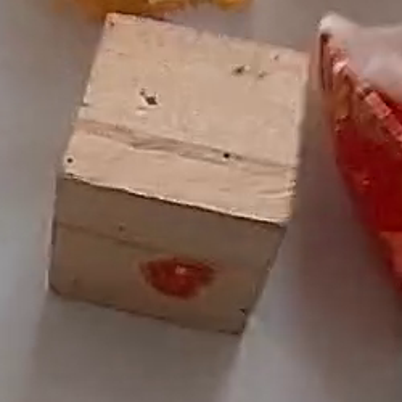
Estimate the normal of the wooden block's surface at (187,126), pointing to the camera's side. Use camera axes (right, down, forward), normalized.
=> x=0.15, y=-0.54, z=-0.83
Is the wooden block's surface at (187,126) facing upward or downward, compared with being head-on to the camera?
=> upward
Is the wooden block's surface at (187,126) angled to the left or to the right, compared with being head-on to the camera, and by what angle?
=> 10° to the right
